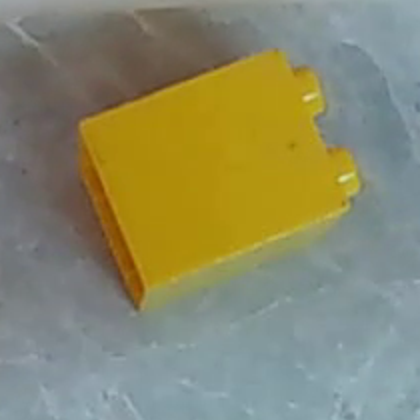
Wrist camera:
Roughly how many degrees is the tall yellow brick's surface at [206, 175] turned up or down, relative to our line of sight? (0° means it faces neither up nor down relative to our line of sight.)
up by 12°
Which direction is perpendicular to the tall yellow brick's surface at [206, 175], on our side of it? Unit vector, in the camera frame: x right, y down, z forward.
[0.09, -0.18, -0.98]
